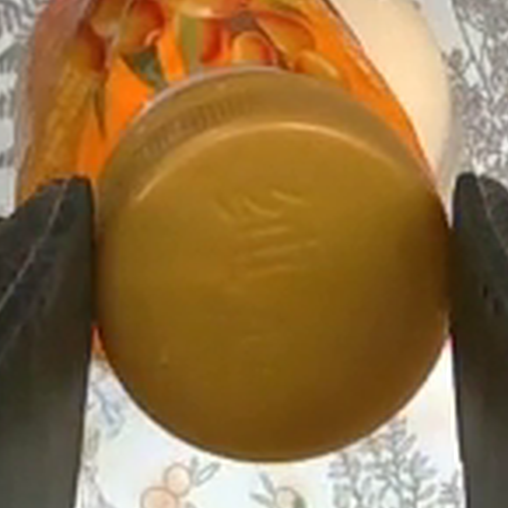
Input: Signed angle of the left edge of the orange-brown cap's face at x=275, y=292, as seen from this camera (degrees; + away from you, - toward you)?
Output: -5
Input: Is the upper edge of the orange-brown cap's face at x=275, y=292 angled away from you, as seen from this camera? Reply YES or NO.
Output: NO
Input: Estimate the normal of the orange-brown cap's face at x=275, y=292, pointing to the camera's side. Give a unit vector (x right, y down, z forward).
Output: x=0.07, y=0.31, z=-0.95
